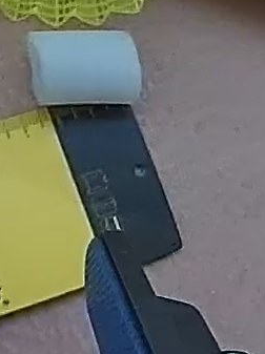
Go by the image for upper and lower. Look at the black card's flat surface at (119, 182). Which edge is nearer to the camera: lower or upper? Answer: lower
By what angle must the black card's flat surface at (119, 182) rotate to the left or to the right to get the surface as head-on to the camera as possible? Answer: turn it 19° left
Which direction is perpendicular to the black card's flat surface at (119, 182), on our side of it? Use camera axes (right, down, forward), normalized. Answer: x=0.34, y=-0.23, z=-0.91
